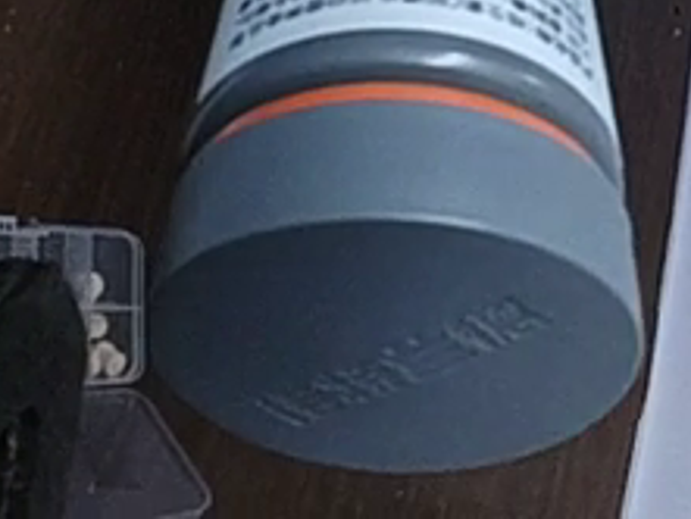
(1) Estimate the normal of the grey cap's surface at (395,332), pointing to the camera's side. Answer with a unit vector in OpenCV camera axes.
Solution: (-0.09, 0.76, -0.65)
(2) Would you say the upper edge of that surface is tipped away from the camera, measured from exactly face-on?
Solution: No
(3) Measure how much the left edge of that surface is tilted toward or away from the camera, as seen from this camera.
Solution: 5° away
